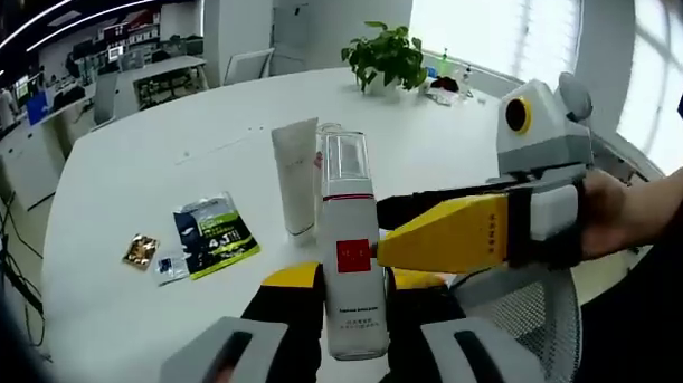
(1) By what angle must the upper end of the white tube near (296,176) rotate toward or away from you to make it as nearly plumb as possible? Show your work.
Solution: Ends: upper (293,117); lower (300,235)
Axis, lower to upper (right, down, forward): (0.05, -0.80, -0.60)
Up: (0.08, -0.77, -0.64)
Result: turn it toward me by 3°
